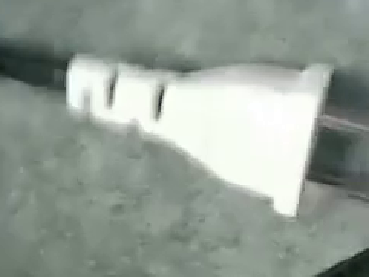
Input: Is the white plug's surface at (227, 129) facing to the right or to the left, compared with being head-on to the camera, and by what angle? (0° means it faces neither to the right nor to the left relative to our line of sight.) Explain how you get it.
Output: Normal (right, down, forward): x=-0.59, y=0.37, z=-0.72
Result: left by 36°
